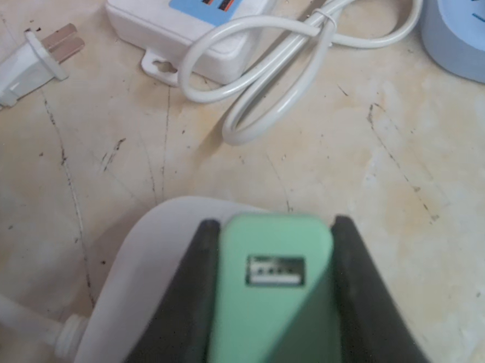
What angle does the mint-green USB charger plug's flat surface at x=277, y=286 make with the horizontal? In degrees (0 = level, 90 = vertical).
9°.

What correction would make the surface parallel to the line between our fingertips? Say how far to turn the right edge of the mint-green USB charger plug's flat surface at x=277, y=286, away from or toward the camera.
Turn it toward the camera by 4°.

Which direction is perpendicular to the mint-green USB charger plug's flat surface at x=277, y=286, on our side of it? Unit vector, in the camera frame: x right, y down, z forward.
[0.00, -0.13, -0.99]

